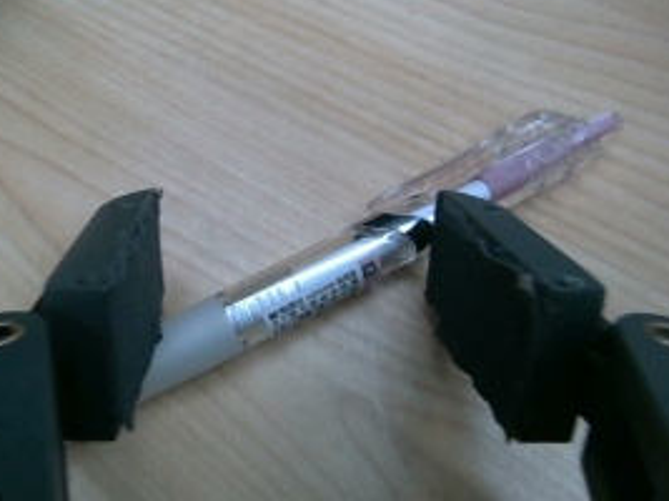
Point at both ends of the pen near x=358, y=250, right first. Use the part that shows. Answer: x=608, y=103 and x=132, y=381
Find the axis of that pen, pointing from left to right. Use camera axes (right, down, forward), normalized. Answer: [0.81, -0.48, 0.33]
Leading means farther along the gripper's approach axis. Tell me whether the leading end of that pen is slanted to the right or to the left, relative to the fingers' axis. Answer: right
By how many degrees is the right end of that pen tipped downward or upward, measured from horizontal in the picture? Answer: up by 30°
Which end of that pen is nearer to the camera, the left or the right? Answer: left
